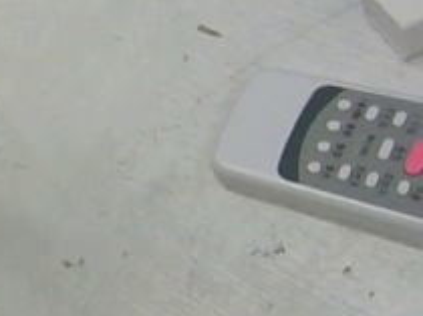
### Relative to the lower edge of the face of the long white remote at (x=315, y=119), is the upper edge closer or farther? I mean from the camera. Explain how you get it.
Normal (right, down, forward): [-0.23, -0.44, -0.87]
Result: Farther

